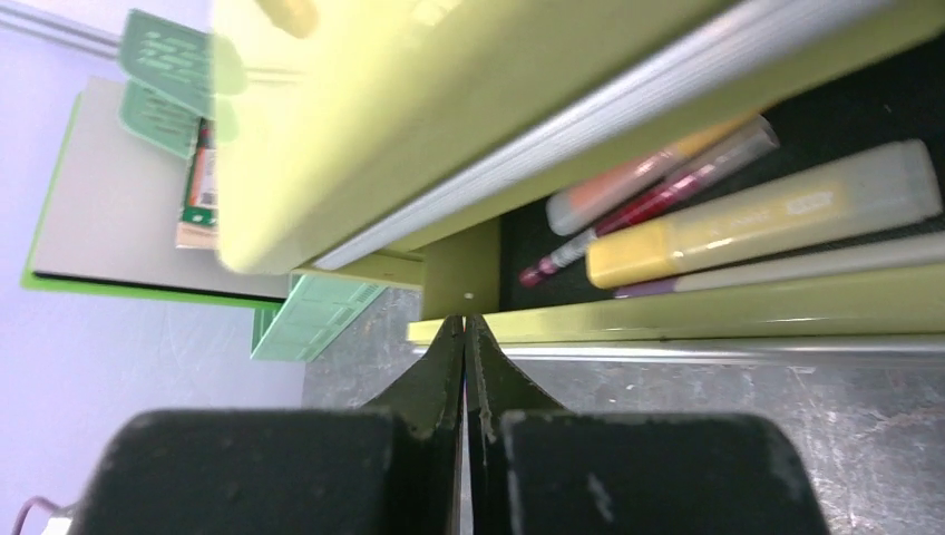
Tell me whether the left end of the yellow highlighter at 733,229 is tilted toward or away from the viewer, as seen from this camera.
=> Away from the viewer.
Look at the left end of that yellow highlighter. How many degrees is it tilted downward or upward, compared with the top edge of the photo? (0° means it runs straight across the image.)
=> 15° downward.
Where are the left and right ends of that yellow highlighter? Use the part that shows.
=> 586,269 and 935,174
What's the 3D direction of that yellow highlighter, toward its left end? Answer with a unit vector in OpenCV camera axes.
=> [-0.63, 0.22, 0.74]
